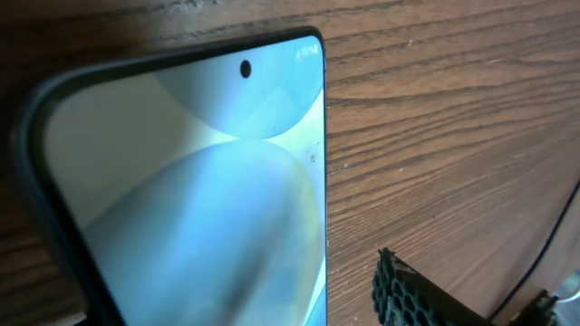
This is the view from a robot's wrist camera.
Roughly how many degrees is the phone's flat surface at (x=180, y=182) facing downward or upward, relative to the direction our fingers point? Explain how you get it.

Normal (right, down, forward): (0.61, 0.26, -0.75)
Fingers: (0.01, -0.44, 0.90)
Result: up by 7°

